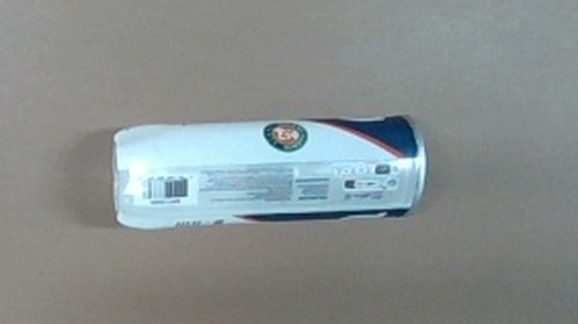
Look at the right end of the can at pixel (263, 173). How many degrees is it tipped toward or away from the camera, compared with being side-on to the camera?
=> away by 14°
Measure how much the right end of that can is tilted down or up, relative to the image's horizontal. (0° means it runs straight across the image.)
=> up by 3°
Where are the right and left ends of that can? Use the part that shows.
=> (425, 165) and (114, 181)
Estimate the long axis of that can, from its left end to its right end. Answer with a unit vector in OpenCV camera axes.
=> (0.97, -0.04, 0.26)
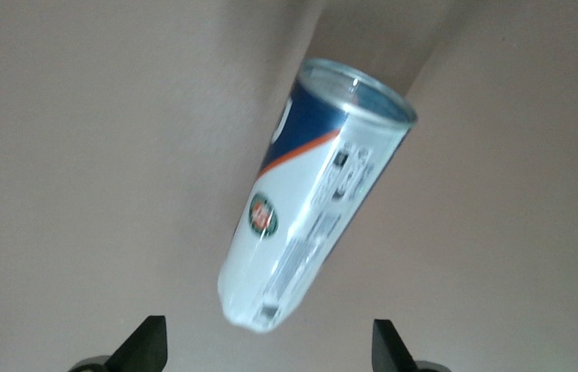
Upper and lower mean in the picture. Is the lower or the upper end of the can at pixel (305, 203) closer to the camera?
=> upper
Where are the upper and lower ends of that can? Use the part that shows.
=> (370, 76) and (241, 328)
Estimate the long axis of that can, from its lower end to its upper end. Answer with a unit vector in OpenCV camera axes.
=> (0.36, -0.78, -0.52)
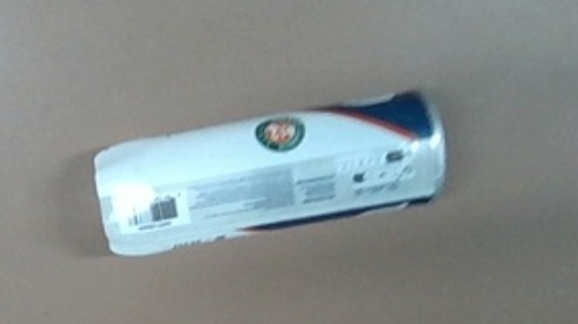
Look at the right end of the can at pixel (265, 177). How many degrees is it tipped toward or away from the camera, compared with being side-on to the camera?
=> away by 8°
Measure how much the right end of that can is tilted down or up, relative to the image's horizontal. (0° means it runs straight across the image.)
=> up by 12°
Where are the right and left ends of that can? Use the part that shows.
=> (445, 140) and (100, 211)
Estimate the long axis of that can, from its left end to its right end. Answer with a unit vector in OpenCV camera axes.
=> (0.97, -0.18, 0.16)
